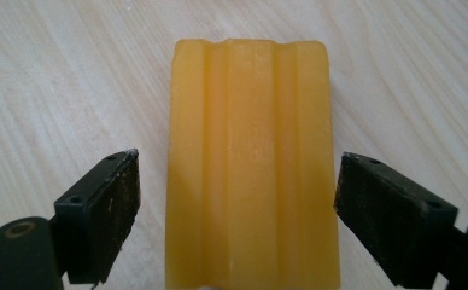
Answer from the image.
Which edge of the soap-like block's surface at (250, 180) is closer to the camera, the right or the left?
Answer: Left
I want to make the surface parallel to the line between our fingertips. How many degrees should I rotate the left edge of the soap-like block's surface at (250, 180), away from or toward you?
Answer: Turn it away from me by 1°
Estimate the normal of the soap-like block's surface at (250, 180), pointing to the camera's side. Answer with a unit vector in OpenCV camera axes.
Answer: [0.11, -0.14, -0.98]
